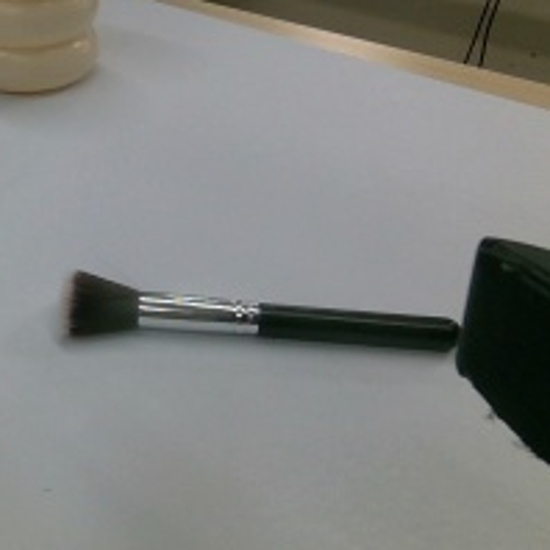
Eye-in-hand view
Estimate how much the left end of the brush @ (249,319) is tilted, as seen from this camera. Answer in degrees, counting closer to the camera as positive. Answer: 9
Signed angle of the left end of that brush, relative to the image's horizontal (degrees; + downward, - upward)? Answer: -5
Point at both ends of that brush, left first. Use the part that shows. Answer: (68,304) and (456,335)
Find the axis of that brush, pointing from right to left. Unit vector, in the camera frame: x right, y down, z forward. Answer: [-0.98, -0.06, -0.17]
